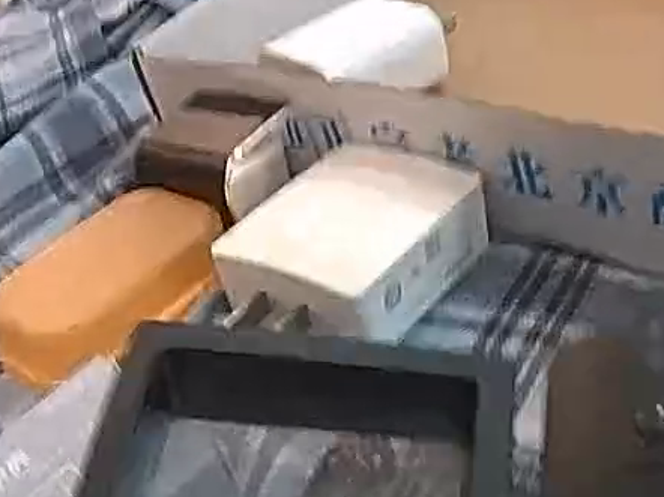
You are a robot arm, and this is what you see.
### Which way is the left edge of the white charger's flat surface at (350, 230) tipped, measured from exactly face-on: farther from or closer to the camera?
farther

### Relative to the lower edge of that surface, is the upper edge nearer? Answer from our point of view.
no

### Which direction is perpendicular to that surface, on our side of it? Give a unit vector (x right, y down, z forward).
[-0.22, -0.78, -0.58]

